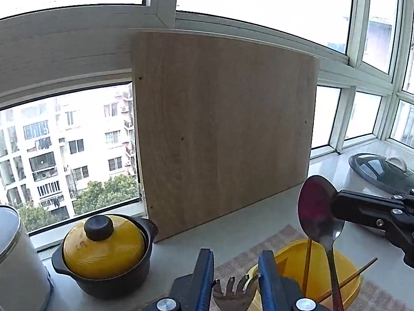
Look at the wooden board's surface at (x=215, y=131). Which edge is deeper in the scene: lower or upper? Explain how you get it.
Normal (right, down, forward): (0.57, 0.23, -0.79)
Result: The lower edge.
